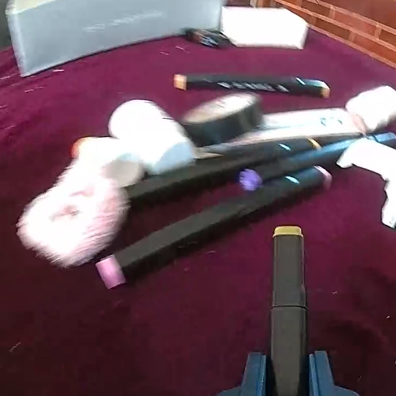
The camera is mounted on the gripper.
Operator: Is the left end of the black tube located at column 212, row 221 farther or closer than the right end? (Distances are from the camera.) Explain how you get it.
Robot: Ends: left column 101, row 277; right column 328, row 172
Axis, right to left (right, down, forward): x=-0.87, y=0.36, z=-0.34
Result: closer
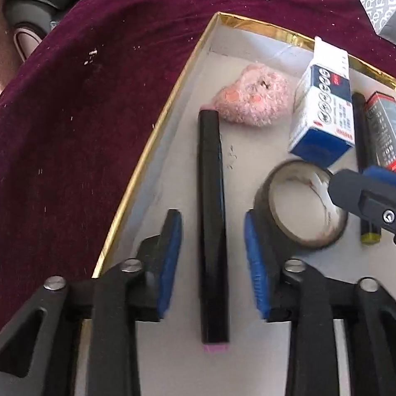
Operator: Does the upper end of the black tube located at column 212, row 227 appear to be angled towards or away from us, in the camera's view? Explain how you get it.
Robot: Ends: upper column 208, row 109; lower column 215, row 344
Axis, lower to upper (right, down, forward): x=-0.01, y=-0.94, z=0.33
Result: away from us
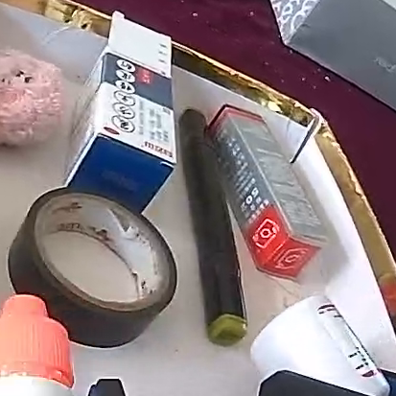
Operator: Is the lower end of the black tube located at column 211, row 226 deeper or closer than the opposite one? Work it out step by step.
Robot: Ends: lower column 231, row 343; upper column 186, row 110
Axis, upper to lower (right, down, forward): x=0.13, y=0.67, z=-0.73
Result: closer
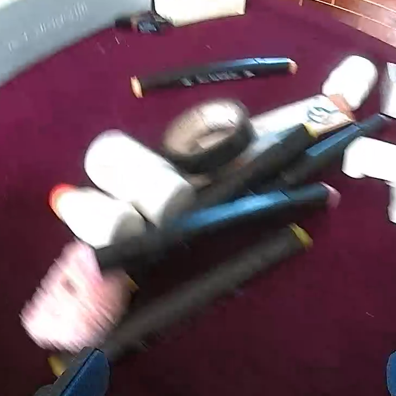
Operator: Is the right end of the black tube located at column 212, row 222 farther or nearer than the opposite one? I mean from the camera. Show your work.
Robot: Ends: right column 329, row 186; left column 97, row 262
Axis, left to right (right, down, forward): x=0.93, y=-0.28, z=0.25
Result: farther
